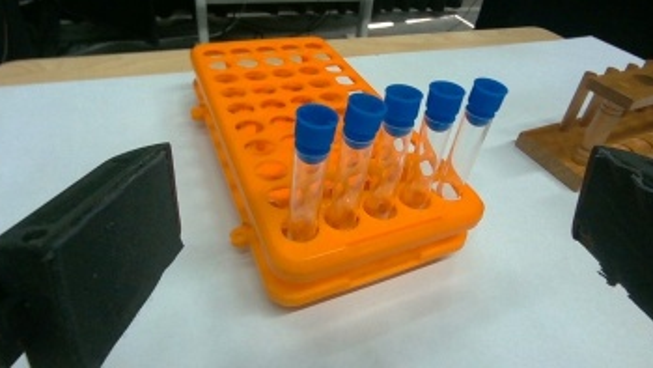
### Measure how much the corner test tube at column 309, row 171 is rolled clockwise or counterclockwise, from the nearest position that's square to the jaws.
clockwise by 9°

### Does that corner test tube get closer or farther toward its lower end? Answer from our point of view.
farther

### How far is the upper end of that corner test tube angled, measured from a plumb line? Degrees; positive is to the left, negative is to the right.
-2

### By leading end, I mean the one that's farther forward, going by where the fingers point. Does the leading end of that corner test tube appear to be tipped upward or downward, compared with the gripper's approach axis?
downward

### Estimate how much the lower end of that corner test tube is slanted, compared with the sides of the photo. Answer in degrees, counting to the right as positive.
-8

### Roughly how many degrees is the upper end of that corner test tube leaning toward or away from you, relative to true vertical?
toward me by 5°

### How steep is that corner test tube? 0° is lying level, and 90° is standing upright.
85°

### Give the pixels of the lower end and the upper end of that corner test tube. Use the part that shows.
column 299, row 241 and column 319, row 104

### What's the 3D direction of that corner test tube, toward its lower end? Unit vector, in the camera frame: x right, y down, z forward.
[-0.13, 0.67, 0.73]

